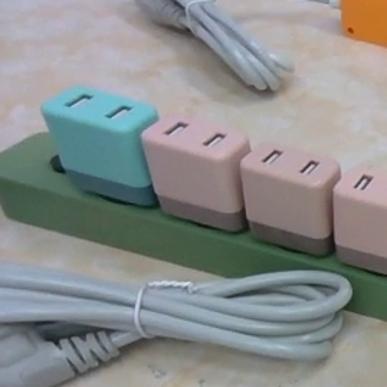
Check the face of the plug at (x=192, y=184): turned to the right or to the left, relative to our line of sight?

left

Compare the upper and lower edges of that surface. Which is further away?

lower

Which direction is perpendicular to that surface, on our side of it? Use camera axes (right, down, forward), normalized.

(-0.54, 0.55, -0.64)

